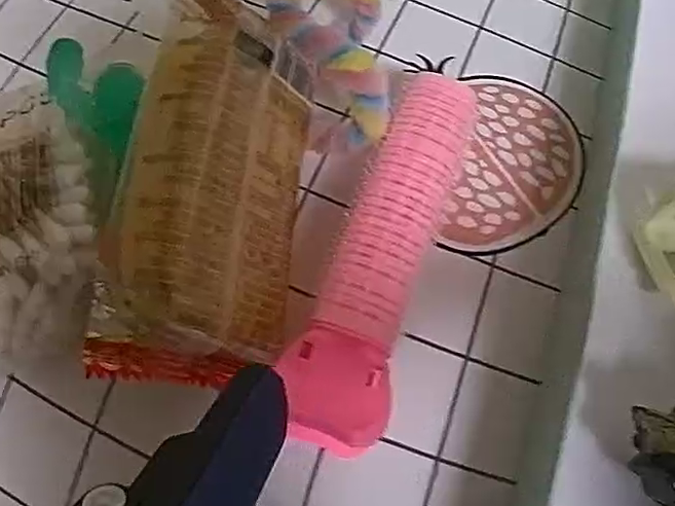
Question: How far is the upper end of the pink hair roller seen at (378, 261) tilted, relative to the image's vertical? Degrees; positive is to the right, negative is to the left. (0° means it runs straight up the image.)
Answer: 20

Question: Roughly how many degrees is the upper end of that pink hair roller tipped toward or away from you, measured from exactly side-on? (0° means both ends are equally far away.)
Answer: 28° away

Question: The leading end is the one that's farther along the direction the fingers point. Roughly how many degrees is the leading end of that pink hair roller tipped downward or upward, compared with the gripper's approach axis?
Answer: 40° up

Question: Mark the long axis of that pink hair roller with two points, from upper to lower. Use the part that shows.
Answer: (447, 76) and (316, 447)

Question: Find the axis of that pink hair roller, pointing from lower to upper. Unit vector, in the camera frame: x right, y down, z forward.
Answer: x=0.34, y=-0.84, z=0.42

